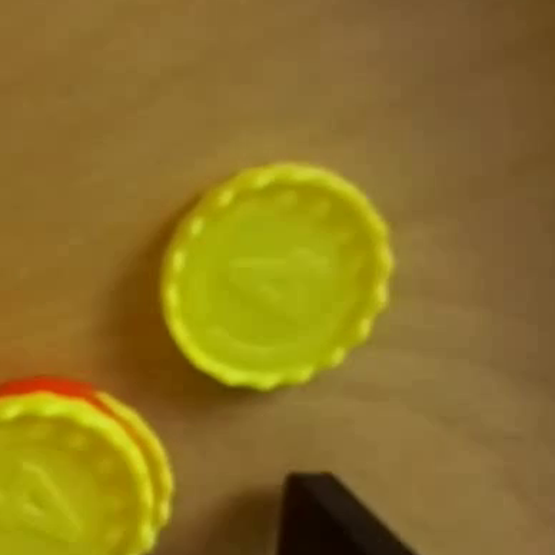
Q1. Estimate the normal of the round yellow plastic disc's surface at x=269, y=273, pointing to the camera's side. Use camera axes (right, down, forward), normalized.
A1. x=0.34, y=0.31, z=-0.89

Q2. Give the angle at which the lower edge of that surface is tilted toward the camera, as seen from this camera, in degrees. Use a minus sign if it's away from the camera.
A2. -19

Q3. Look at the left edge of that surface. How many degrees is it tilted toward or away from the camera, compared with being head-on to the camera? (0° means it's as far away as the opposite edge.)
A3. Toward by 20°

